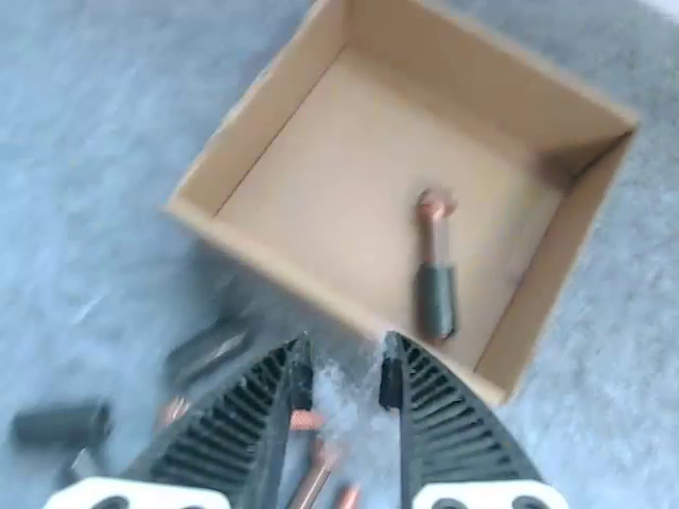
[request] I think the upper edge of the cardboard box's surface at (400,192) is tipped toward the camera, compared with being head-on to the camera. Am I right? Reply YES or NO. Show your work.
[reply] Normal (right, down, forward): (0.07, -0.27, -0.96)
Result: NO
